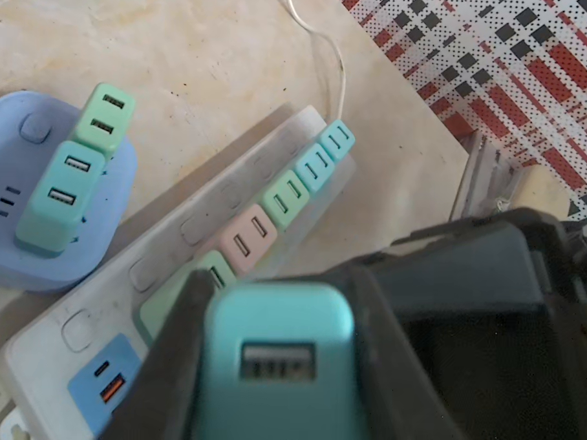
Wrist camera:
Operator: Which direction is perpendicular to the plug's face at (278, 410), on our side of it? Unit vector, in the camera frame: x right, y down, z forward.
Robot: [0.05, -0.21, -0.98]
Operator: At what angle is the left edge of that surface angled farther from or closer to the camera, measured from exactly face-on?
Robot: closer to the camera by 1 degree
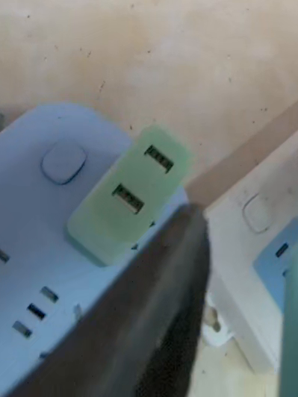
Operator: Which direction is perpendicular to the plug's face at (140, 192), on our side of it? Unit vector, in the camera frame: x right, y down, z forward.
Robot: [0.28, -0.18, -0.94]
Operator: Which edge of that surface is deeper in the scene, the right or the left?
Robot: the right edge
